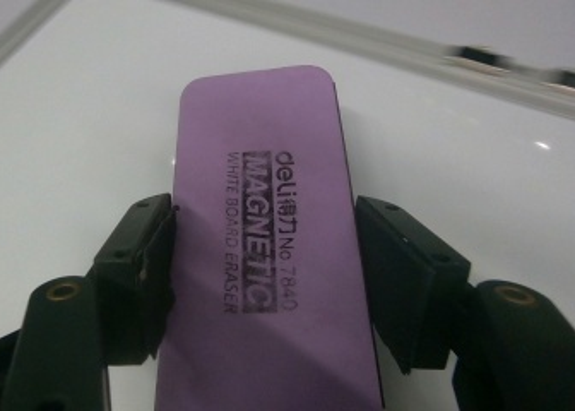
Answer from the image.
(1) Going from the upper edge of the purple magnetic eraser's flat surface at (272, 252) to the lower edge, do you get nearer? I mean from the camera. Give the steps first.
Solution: Normal (right, down, forward): (-0.01, -0.39, -0.92)
Result: Yes
